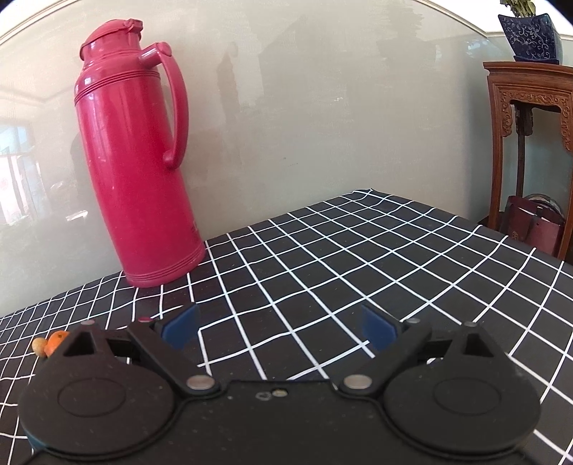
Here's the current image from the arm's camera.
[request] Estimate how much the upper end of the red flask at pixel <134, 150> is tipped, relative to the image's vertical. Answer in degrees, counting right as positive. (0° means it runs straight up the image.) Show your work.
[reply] Ends: upper <120, 18>; lower <172, 280>
Result: -11
